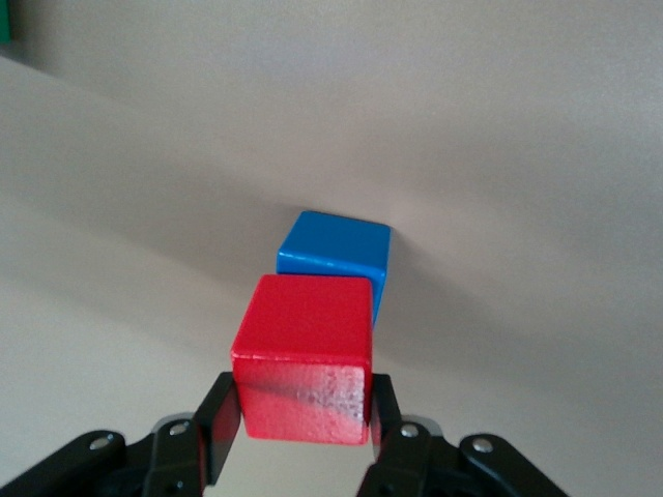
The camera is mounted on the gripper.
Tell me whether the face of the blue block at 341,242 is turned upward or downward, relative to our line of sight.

Upward.

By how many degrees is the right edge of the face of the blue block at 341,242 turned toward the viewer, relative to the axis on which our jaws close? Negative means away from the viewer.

-8

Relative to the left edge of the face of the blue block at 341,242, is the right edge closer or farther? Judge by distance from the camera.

Farther.

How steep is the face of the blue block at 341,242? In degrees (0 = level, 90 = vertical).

89 degrees.

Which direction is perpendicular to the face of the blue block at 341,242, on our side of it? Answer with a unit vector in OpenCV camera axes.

[0.12, -0.86, -0.49]

